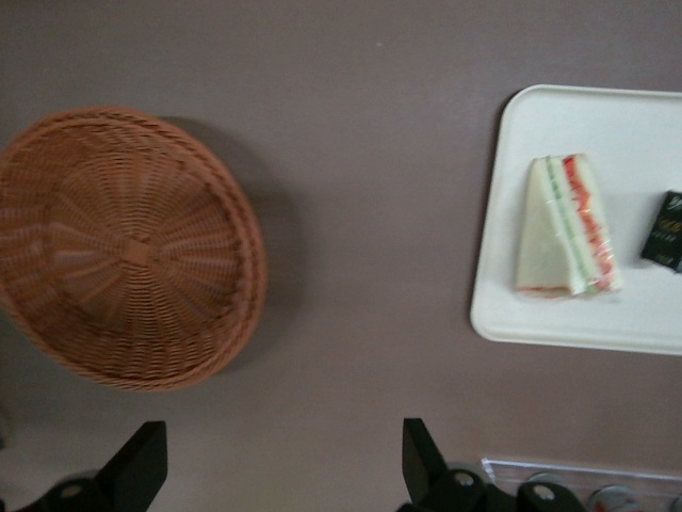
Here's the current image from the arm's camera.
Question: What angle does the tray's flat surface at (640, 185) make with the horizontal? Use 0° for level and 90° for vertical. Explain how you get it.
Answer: Normal (right, down, forward): x=-0.06, y=0.25, z=-0.97
Up: x=-0.06, y=0.25, z=-0.97
Result: 0 degrees

